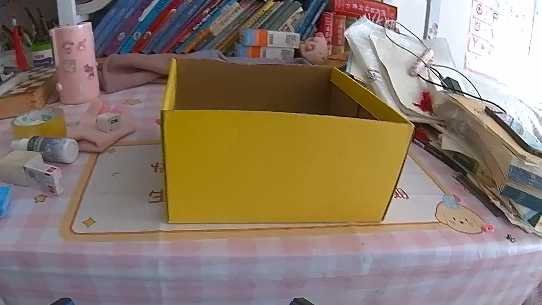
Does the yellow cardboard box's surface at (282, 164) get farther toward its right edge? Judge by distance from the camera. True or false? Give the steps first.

Normal (right, down, forward): (0.21, 0.48, -0.85)
Result: True.

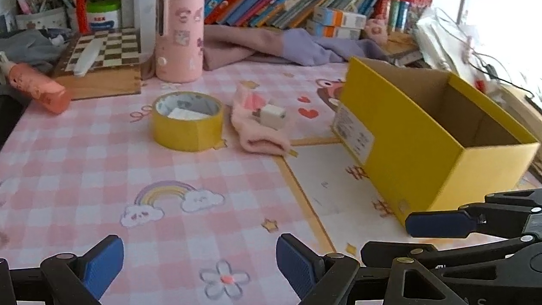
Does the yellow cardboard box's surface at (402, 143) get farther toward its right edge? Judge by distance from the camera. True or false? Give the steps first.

Normal (right, down, forward): (-0.93, 0.05, -0.36)
Result: False.

